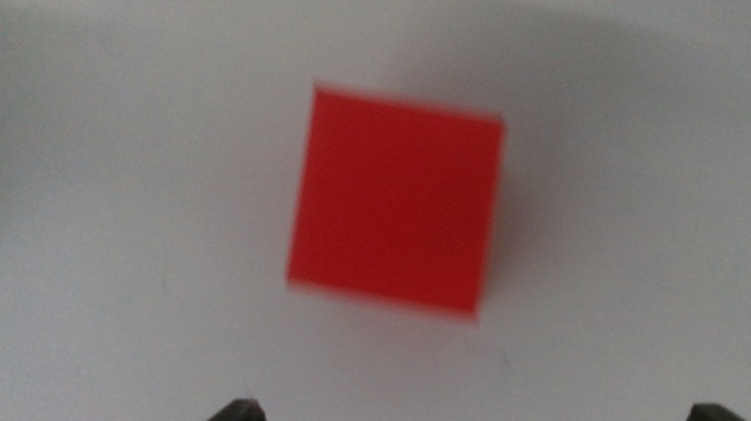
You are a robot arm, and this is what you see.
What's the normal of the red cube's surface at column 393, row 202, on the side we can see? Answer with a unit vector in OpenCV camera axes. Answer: [-0.12, -0.06, -0.99]
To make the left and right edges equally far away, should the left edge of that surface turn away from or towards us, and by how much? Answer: Turn it towards us by 5°
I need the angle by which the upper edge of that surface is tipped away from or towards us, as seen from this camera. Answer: Away by 4°
